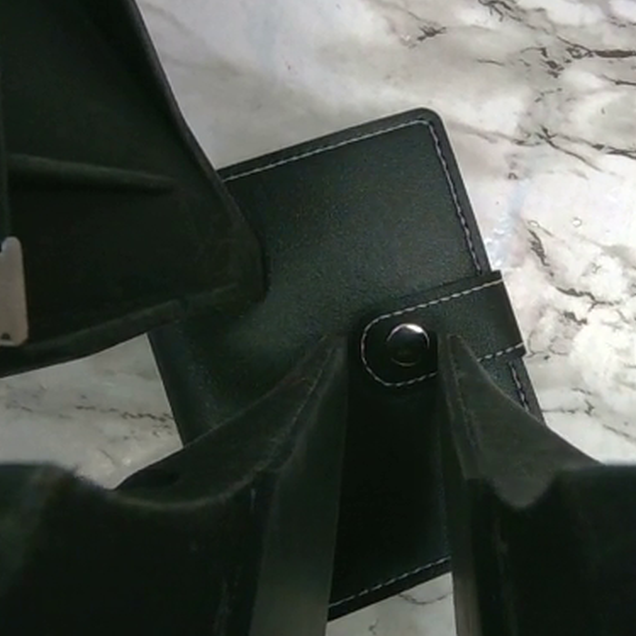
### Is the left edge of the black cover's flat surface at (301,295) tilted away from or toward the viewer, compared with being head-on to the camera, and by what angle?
Away from the viewer by 3°.

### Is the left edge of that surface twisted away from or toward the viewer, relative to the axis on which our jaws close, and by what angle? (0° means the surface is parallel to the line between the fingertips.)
Toward the viewer by 7°.

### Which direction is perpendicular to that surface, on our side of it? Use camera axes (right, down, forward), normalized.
x=-0.03, y=0.01, z=-1.00

